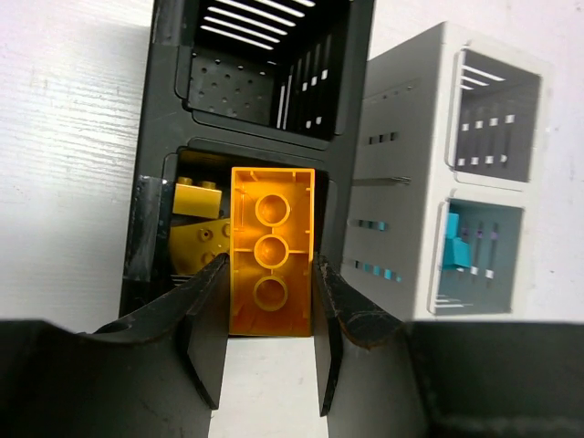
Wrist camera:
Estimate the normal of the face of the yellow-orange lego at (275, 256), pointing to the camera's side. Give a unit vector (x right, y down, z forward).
x=0.00, y=-0.13, z=-0.99

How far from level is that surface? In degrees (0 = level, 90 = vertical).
27°.

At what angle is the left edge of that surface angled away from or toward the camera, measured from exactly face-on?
3° away from the camera.

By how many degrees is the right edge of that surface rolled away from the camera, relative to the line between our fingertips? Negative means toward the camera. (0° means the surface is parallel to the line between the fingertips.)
0

